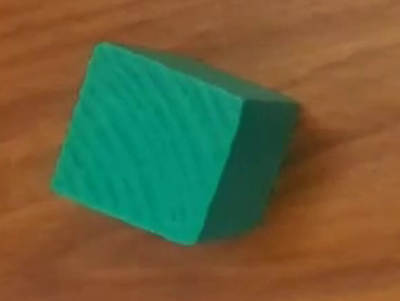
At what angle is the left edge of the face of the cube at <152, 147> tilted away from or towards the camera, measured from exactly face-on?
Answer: 26° away
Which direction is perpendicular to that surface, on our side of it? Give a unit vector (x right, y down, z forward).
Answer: (-0.40, 0.04, -0.91)
